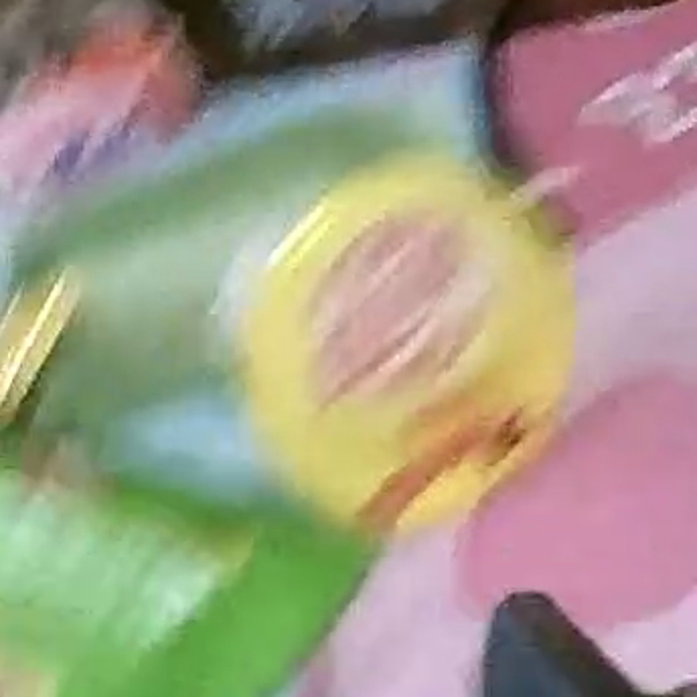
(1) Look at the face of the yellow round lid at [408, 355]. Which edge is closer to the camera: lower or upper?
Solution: Upper.
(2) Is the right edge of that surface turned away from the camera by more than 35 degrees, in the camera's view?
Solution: No.
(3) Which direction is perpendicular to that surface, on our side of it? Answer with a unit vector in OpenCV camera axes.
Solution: [0.37, 0.15, -0.92]
